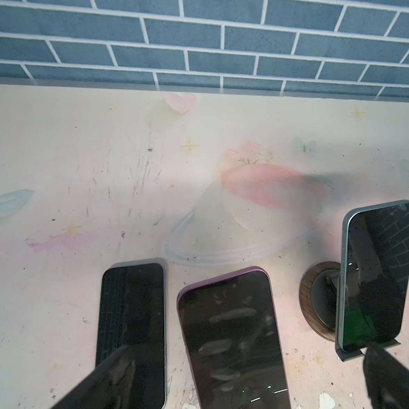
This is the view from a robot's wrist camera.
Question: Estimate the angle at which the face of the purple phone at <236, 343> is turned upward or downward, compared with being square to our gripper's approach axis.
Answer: 21 degrees upward.

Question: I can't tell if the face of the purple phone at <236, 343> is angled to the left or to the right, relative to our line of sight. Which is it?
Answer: To the right.

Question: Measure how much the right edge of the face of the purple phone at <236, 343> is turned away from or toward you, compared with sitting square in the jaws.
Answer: 14 degrees away from me.

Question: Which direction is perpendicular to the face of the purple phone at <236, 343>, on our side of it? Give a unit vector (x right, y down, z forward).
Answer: (0.09, 0.04, -1.00)

